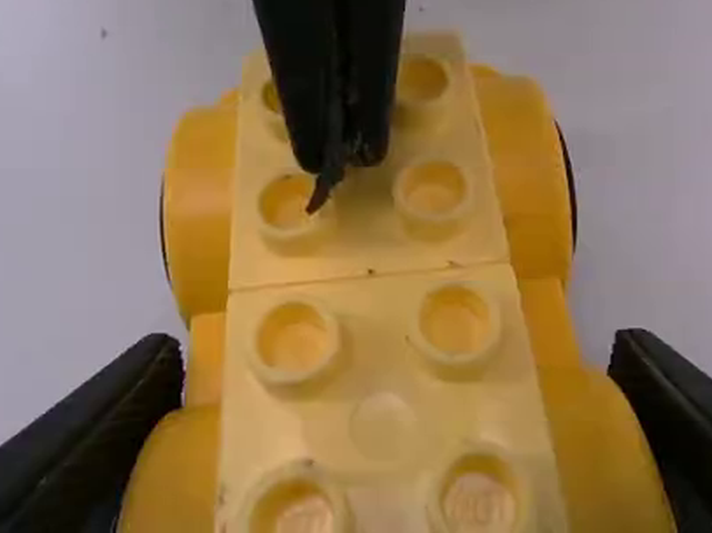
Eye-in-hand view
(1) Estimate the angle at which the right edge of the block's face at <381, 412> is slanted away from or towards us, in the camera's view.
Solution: towards us by 1 degree
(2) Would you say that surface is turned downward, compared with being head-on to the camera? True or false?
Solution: false
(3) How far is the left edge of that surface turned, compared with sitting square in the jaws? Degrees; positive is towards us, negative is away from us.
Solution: 1
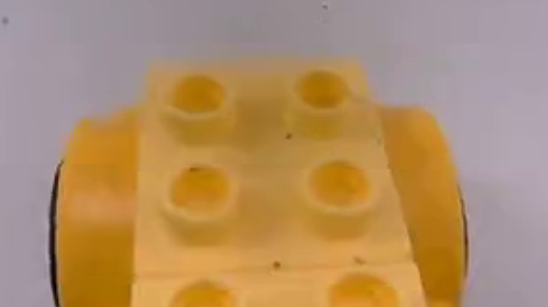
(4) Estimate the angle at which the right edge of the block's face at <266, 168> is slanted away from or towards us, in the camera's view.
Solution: 0 degrees
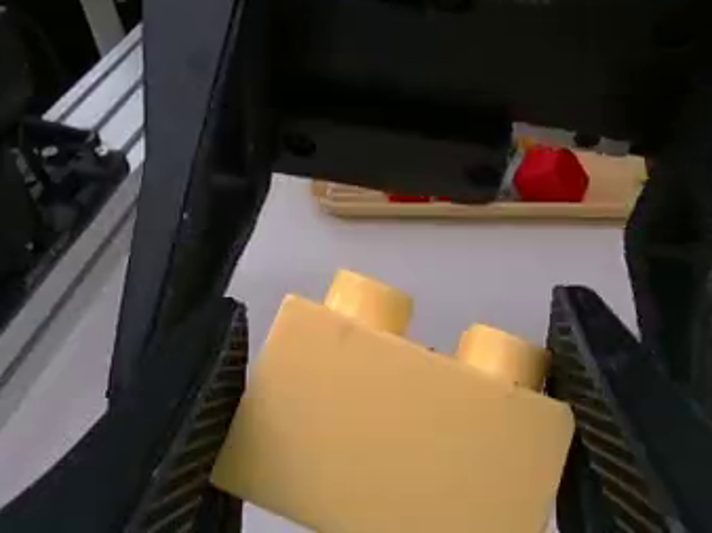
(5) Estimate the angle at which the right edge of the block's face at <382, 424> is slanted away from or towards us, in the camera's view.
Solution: towards us by 3 degrees
